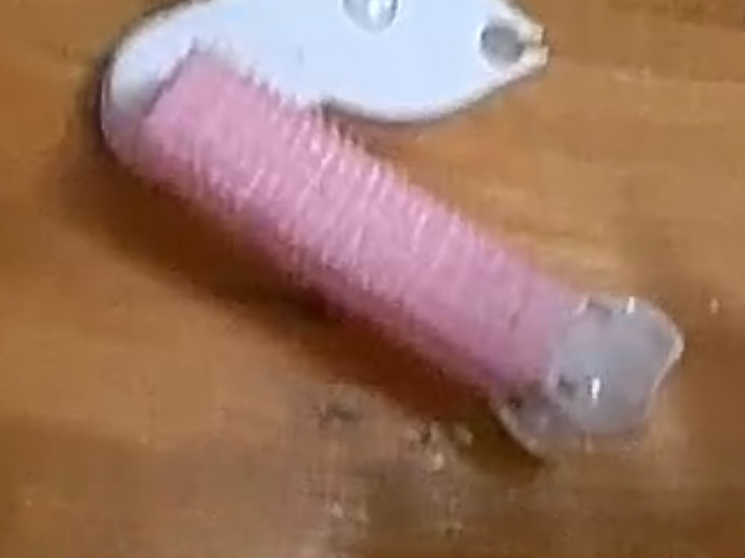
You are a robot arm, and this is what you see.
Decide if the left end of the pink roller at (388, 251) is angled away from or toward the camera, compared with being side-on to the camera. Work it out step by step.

Ends: left (140, 73); right (643, 419)
Axis, right to left (right, down, forward): [-0.79, -0.56, -0.26]
Result: toward the camera

